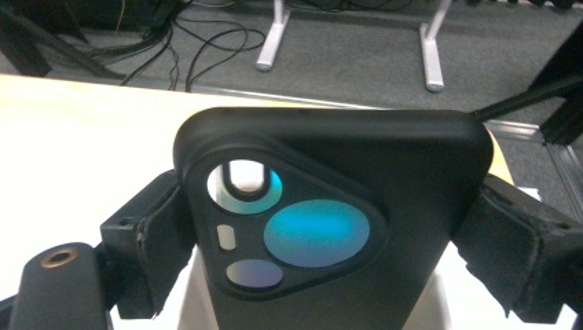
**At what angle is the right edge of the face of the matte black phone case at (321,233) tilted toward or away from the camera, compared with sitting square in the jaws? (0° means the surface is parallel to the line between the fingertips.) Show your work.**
Normal (right, down, forward): (0.03, 0.50, -0.87)
Line between the fingertips: (1.00, 0.01, 0.01)
Result: away by 1°

